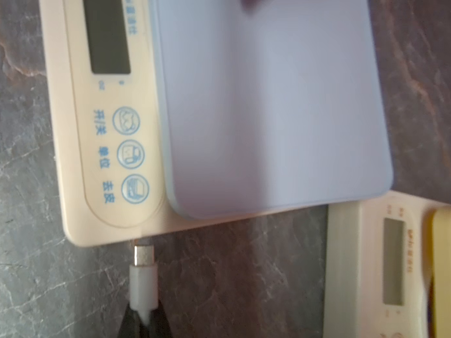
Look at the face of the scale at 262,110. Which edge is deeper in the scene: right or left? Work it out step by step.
Normal (right, down, forward): [0.55, -0.15, -0.82]
Result: right
